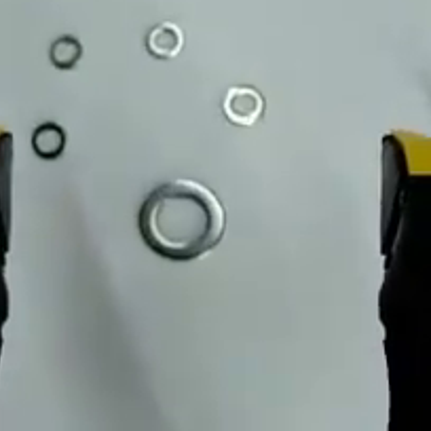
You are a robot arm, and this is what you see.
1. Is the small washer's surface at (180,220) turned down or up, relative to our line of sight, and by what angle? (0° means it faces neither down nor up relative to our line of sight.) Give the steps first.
Normal (right, down, forward): [-0.04, -0.07, -1.00]
Result: up by 3°
